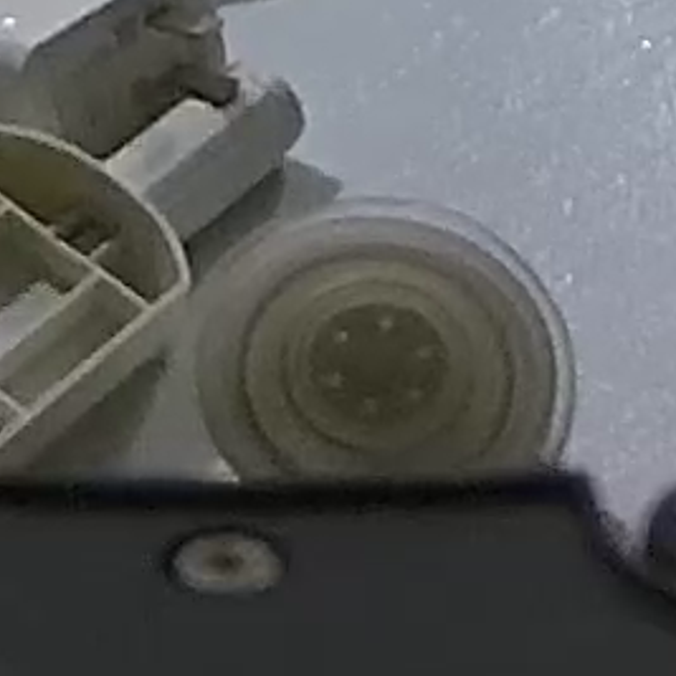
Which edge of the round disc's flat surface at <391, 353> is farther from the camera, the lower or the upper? lower
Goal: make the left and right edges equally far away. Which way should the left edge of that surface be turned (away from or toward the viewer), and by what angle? turn it 6 deg toward the viewer
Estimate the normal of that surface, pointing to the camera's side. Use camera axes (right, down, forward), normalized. (-0.13, 0.33, -0.94)
